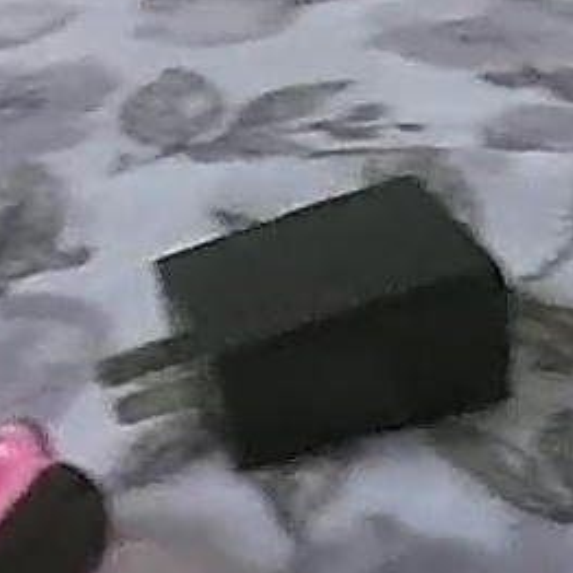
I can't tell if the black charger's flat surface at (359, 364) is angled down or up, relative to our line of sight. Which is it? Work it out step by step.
Normal (right, down, forward): x=0.28, y=0.43, z=-0.86
Result: Down.

